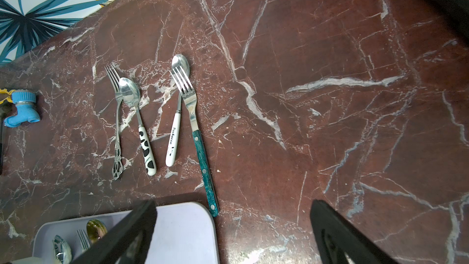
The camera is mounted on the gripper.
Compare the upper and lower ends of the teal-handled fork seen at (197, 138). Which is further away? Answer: the upper end
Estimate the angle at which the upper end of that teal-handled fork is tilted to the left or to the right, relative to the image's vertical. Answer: 13° to the left
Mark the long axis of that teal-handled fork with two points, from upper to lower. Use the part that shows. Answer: (181, 65) and (215, 216)
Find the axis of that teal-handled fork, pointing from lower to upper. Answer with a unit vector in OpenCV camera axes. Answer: (-0.30, -0.93, 0.22)
